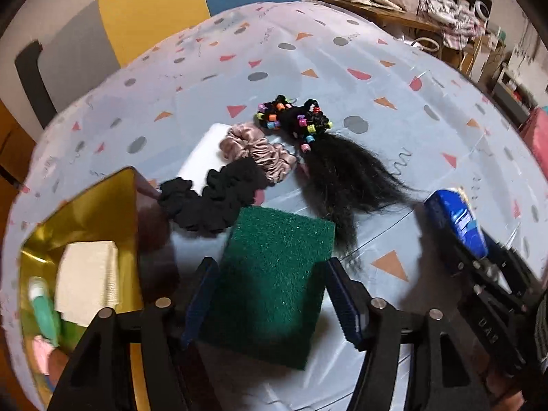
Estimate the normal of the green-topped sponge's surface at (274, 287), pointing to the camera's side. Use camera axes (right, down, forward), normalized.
[-0.06, -0.49, -0.87]
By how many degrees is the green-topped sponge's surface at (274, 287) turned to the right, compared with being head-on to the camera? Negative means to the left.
-3
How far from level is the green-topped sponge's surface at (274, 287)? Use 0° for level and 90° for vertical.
3 degrees.
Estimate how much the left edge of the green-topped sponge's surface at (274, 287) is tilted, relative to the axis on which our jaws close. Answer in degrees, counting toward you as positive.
-5
